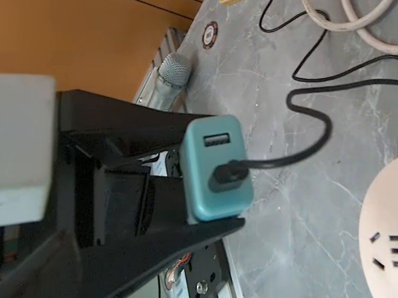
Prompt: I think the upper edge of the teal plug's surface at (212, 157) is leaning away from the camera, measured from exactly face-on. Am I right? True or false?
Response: true

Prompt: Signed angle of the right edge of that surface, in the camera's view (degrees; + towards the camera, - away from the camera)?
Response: -10

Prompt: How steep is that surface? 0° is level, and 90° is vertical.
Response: 67 deg

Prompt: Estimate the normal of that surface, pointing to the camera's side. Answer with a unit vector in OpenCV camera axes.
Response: [0.13, -0.29, -0.95]

